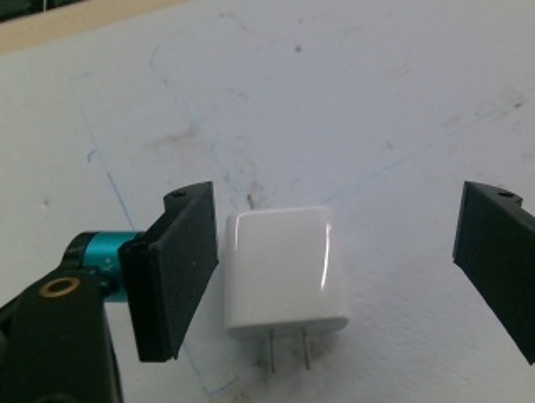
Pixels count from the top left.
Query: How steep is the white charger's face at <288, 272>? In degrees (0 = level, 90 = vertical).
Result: 1°
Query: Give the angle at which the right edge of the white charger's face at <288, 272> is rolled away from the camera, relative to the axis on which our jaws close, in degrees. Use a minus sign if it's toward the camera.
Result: 2
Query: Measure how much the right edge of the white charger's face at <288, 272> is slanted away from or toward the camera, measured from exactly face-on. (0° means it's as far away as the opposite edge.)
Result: 1° toward the camera
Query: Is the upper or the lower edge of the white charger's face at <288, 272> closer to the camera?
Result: The lower edge
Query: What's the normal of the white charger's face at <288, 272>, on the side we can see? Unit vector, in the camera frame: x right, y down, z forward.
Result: (-0.06, -0.53, -0.85)
